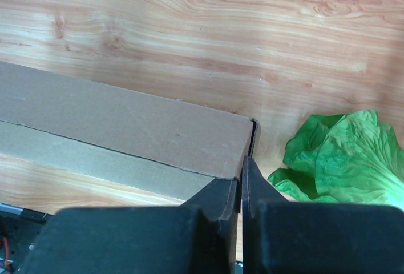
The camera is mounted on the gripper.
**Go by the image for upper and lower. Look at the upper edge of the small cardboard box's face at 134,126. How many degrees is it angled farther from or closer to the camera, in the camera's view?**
47° farther

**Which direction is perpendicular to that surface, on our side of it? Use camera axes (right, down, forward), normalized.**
[0.04, -0.69, -0.72]

